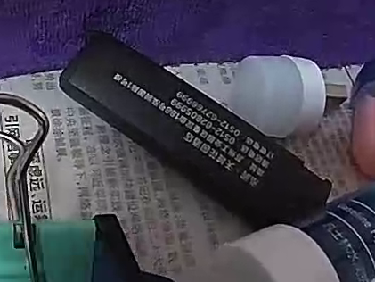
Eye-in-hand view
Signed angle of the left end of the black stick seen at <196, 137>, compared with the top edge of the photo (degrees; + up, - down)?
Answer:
35
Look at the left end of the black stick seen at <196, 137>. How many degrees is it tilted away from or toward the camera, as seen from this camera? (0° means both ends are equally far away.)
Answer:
3° away.
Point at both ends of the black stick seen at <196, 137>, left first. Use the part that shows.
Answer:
<73, 54> and <316, 222>
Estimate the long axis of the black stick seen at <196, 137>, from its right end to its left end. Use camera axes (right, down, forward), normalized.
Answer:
[-0.83, -0.56, 0.06]
